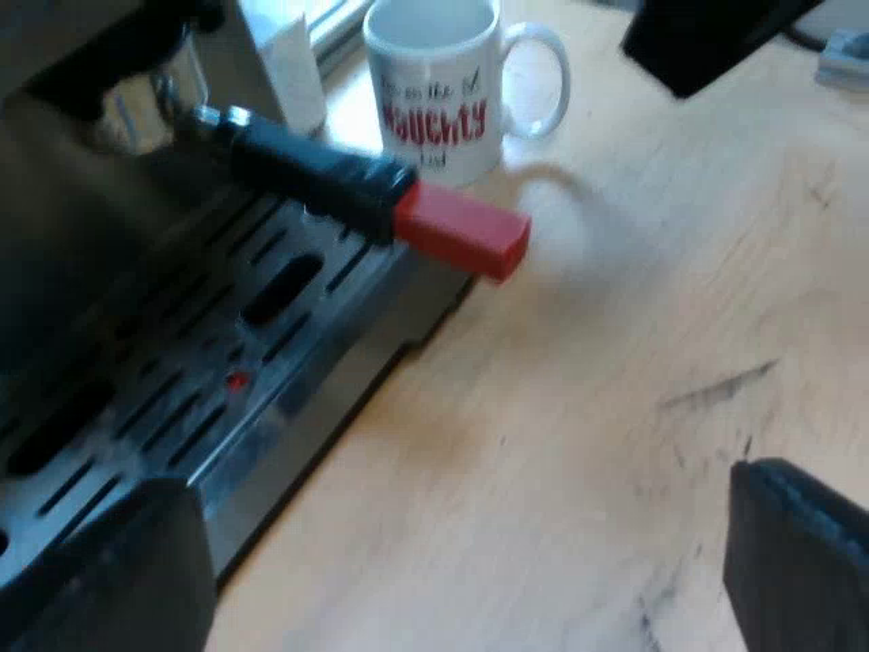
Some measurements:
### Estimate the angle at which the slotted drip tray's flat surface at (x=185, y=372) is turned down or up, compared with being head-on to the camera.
up by 40 degrees

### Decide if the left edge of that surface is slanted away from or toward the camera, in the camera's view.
away

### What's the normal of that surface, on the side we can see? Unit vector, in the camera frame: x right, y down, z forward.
(-0.08, -0.66, -0.75)

